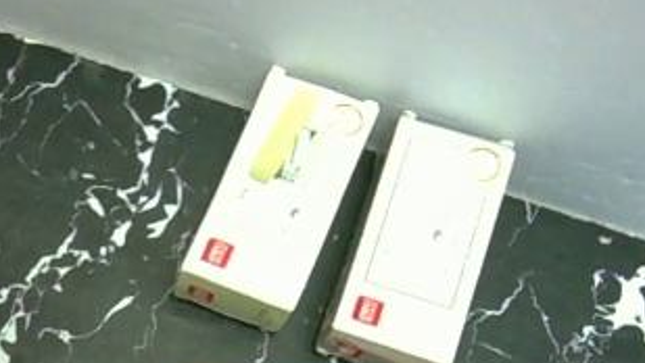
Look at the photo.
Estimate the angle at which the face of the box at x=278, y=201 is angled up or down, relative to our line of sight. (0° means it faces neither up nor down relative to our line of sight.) Up by 27°.
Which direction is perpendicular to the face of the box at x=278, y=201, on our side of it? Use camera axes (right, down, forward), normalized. [0.21, -0.46, -0.86]
